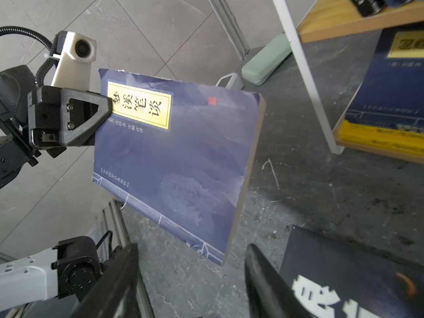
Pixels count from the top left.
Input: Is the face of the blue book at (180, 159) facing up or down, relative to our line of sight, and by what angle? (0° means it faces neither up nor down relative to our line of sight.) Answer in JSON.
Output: {"direction": "down", "degrees": 7}
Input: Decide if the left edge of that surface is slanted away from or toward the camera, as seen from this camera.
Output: away
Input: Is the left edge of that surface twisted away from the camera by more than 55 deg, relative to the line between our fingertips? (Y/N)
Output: N
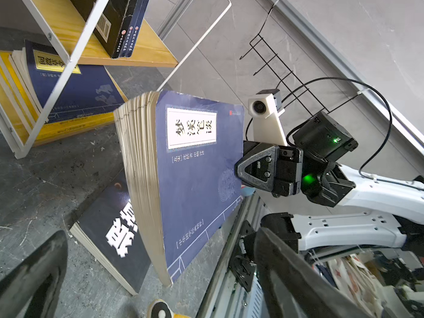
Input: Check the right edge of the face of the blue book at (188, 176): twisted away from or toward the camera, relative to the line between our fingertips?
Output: away
